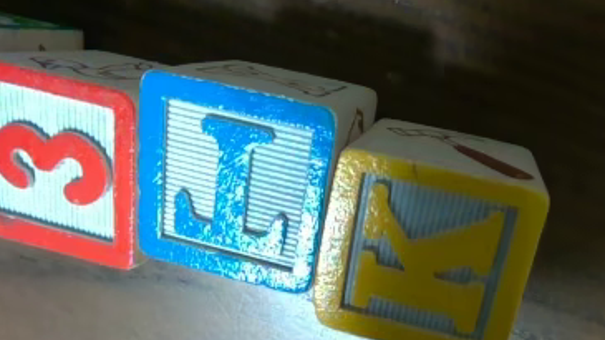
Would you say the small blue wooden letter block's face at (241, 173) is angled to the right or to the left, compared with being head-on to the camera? to the left
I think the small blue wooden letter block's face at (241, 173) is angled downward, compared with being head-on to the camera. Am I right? yes
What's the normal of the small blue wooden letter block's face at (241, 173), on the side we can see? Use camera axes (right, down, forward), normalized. (-0.30, 0.22, -0.93)
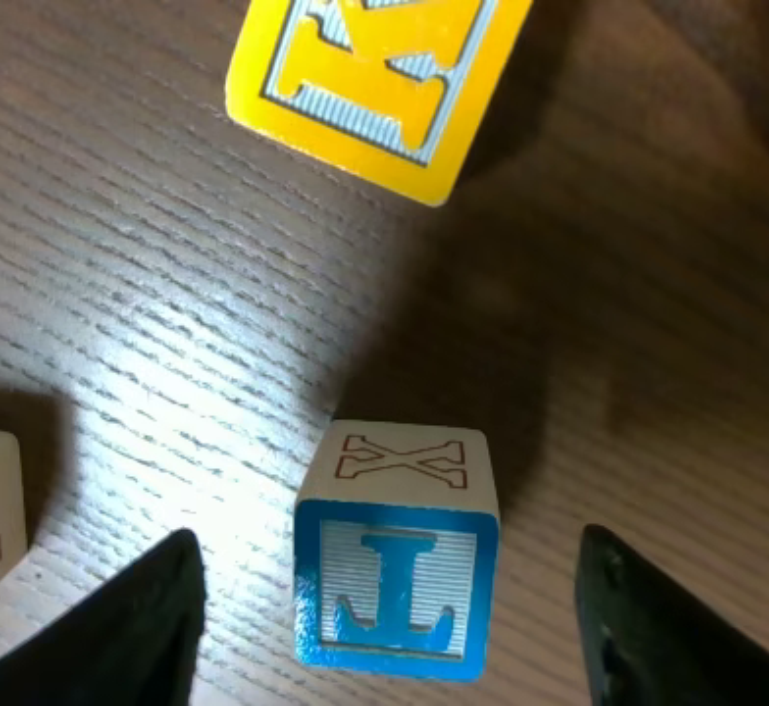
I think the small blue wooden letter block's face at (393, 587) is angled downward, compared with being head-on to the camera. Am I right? yes
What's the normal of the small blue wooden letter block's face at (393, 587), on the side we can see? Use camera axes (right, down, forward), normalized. (-0.06, 0.29, -0.96)
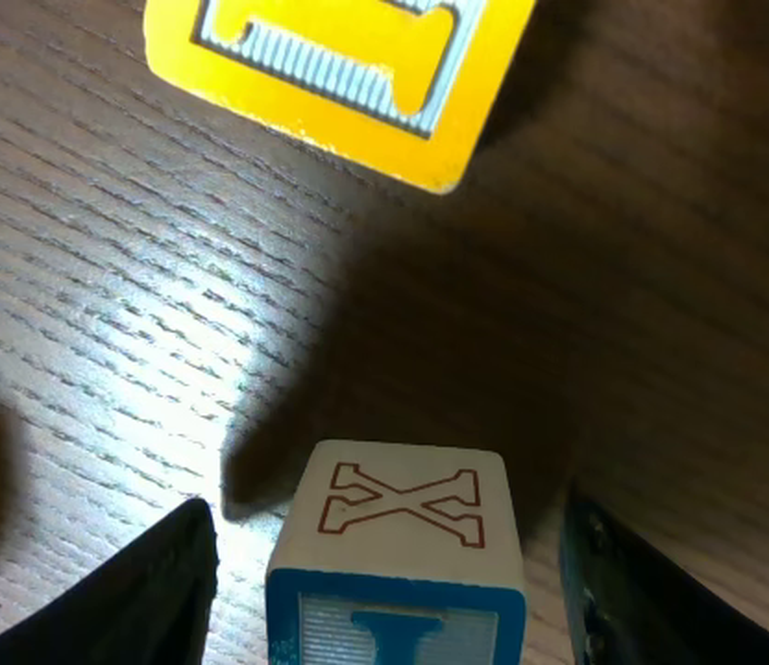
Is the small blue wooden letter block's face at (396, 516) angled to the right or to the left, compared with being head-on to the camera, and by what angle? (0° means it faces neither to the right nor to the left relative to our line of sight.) 5° to the right
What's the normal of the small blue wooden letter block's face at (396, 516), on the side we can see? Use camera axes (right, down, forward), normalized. (0.05, -0.94, -0.34)
